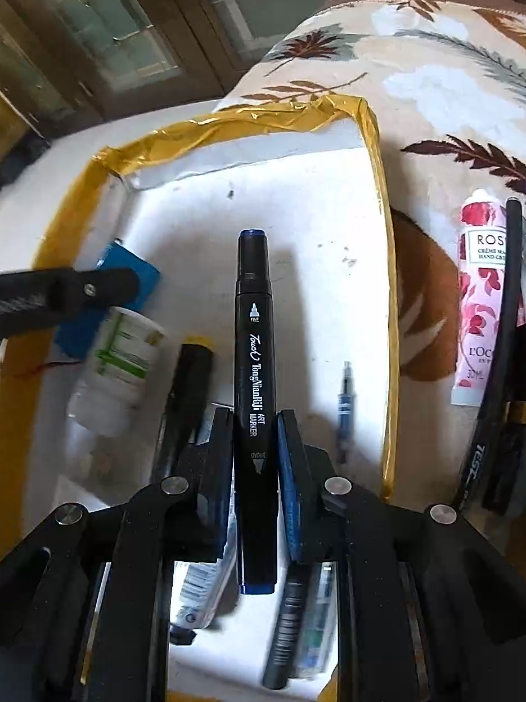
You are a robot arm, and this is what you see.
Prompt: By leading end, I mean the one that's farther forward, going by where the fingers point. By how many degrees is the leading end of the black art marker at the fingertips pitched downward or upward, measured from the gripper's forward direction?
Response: up by 50 degrees

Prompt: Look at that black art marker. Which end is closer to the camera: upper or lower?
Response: lower

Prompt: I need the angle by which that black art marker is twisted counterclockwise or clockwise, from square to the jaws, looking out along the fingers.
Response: CCW by 1 degree

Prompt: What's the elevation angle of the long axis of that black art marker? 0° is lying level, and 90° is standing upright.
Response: 3 degrees

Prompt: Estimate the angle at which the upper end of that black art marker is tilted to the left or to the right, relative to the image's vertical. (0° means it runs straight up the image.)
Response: left by 1 degree

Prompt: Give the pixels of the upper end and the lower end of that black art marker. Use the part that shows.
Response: column 253, row 229 and column 257, row 594

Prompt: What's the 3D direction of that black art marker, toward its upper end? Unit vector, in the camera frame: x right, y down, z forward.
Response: [-0.02, -0.92, 0.40]

